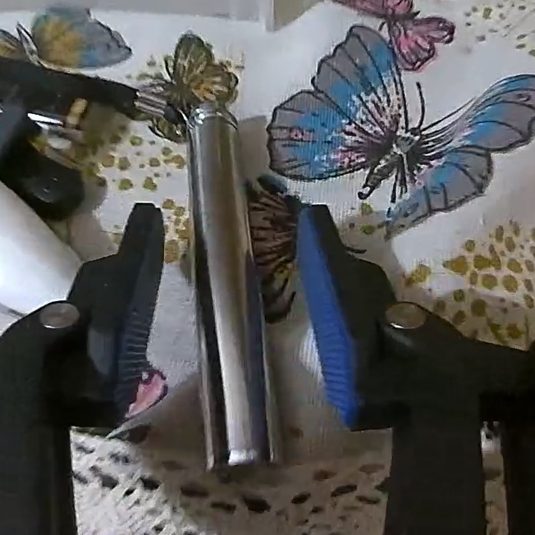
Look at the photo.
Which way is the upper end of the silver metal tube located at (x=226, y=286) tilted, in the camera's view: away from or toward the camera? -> Away.
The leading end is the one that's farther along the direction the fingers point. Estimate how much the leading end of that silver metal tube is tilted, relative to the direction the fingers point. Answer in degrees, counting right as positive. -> -6
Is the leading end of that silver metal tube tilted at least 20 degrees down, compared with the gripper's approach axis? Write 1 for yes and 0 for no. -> 0
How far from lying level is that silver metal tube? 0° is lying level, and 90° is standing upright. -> 2 degrees.
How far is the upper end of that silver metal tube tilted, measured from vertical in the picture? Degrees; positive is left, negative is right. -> 6
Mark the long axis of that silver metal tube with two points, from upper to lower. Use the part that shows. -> (x=208, y=103) and (x=246, y=466)
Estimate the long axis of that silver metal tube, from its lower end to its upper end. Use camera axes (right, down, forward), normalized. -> x=-0.14, y=-0.89, z=0.43
